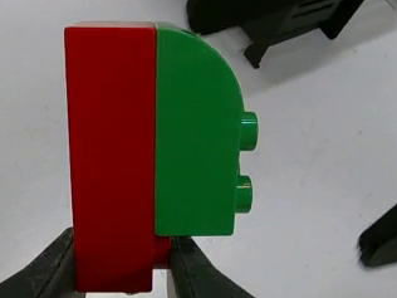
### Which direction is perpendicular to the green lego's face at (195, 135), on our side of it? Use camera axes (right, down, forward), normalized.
(0.16, 0.25, -0.95)

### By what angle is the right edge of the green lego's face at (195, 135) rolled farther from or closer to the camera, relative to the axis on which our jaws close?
3° farther from the camera.

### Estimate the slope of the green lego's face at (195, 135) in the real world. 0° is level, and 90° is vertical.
46°.

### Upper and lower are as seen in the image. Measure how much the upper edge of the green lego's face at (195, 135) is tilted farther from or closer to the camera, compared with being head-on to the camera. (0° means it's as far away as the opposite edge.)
13° closer to the camera.

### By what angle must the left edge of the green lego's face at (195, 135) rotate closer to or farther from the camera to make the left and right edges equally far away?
Turn it 9° farther from the camera.

